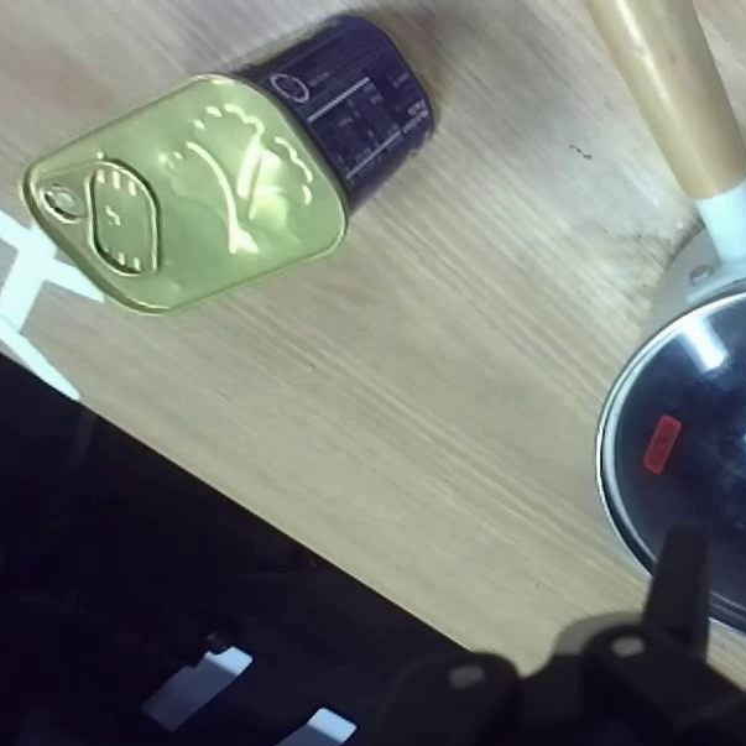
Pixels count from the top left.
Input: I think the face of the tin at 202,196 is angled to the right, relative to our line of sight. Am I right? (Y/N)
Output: N
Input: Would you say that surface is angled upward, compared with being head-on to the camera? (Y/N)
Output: N
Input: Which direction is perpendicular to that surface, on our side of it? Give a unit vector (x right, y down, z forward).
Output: x=-0.47, y=0.52, z=-0.71
